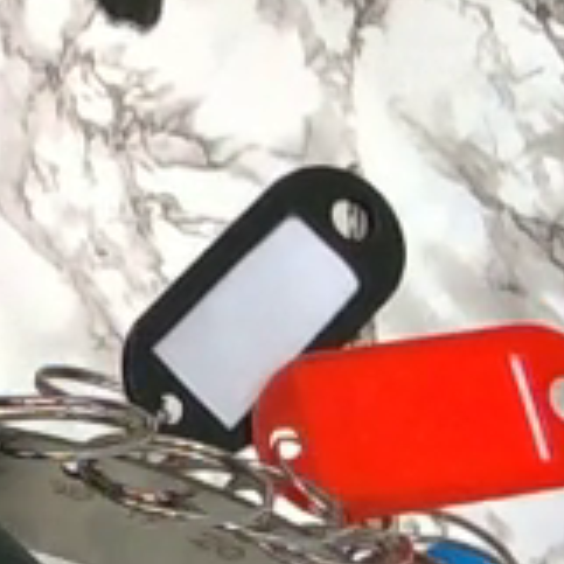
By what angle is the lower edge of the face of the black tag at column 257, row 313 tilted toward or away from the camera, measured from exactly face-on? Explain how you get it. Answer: Normal (right, down, forward): [0.38, -0.34, -0.86]
Result: toward the camera by 20°
